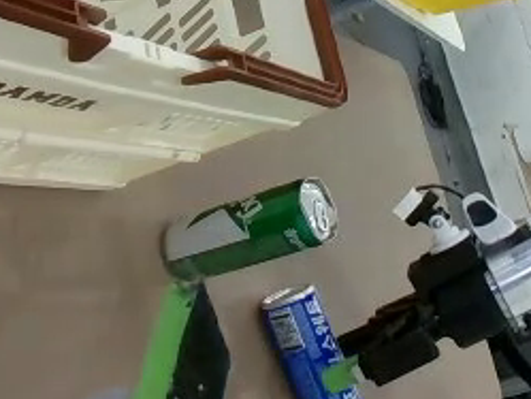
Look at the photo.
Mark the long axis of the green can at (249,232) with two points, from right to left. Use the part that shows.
(334,206) and (164,257)

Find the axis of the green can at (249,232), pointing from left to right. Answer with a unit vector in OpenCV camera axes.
[0.84, -0.28, -0.47]

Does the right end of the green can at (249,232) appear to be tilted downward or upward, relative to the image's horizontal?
upward

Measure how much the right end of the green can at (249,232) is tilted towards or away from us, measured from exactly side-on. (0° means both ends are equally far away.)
30 degrees towards us

